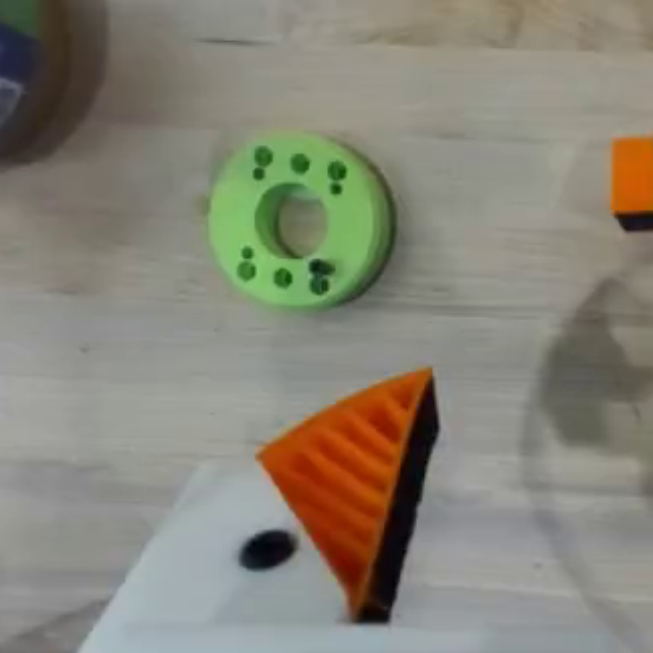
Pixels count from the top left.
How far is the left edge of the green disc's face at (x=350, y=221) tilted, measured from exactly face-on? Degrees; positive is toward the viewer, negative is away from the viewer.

-23

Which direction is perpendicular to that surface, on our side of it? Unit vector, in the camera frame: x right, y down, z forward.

[-0.42, 0.05, -0.91]

